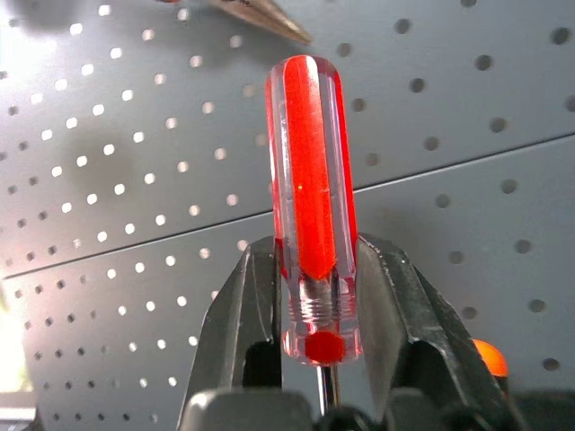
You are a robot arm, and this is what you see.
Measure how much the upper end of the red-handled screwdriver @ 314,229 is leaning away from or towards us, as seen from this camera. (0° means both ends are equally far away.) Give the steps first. Ends: upper 299,55; lower 329,410
Axis, lower to upper (right, down, forward): (-0.07, -0.99, 0.11)
Result: away from us by 5 degrees
